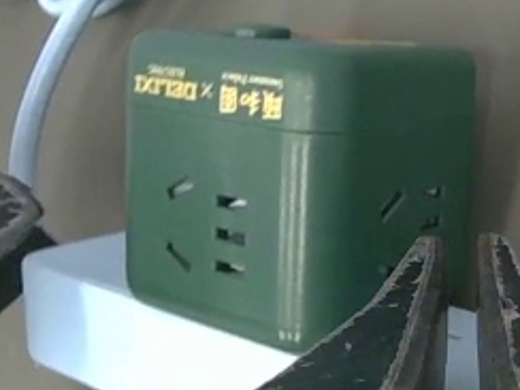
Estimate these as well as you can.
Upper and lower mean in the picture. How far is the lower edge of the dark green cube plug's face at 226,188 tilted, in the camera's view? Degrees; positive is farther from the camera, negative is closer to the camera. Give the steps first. Normal (right, down, forward): [-0.70, 0.11, -0.71]
Result: 8
